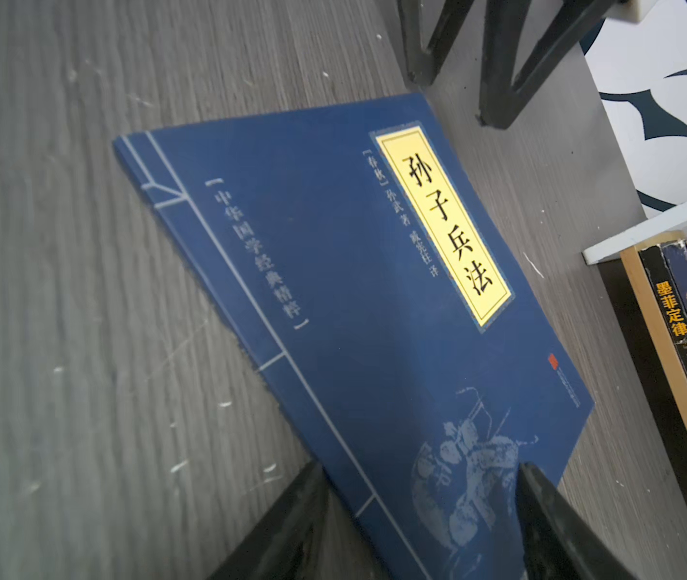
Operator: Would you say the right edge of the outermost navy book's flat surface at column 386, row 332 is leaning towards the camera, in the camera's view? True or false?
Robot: False.
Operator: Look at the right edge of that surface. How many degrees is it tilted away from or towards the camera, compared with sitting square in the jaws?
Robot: 35 degrees away from the camera.
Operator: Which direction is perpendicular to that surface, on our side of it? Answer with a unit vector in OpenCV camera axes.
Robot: x=0.38, y=-0.31, z=-0.87
